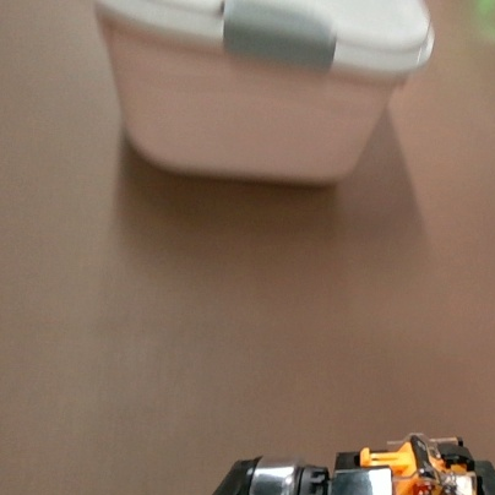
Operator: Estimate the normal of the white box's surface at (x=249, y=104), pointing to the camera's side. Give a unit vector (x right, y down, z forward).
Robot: x=0.01, y=0.91, z=-0.42
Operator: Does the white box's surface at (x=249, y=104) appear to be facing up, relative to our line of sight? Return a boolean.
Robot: false
